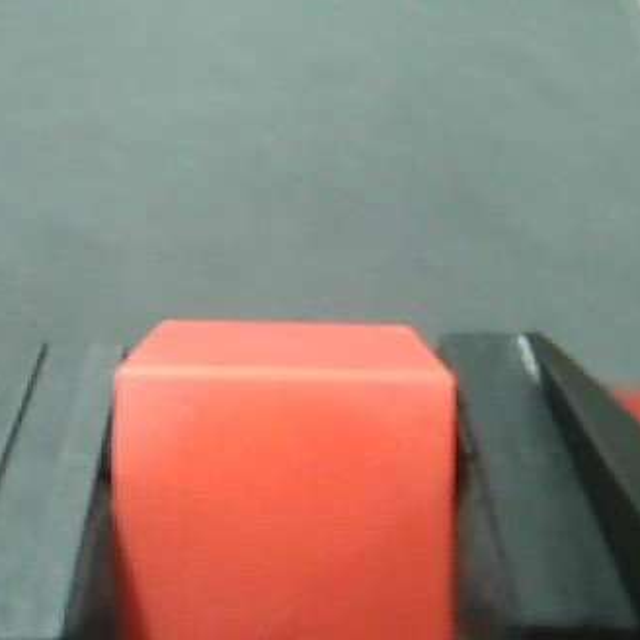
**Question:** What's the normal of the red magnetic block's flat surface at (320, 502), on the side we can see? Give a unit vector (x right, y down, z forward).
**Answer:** x=0.04, y=0.12, z=-0.99

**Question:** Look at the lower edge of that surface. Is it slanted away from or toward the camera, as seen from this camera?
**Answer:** Away from the camera.

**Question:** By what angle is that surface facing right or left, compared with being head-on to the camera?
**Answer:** Right by 2 degrees.

